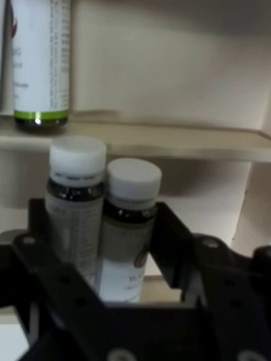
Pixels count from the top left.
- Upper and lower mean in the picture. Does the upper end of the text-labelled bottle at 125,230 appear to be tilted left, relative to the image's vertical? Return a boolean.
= false
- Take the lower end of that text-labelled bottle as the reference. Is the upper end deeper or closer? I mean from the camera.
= closer
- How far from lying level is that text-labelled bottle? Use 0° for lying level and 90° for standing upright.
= 2 degrees
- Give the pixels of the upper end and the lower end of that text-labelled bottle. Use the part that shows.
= 136,159 and 115,303
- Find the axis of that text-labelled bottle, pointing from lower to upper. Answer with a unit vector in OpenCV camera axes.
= (0.13, -0.93, -0.34)
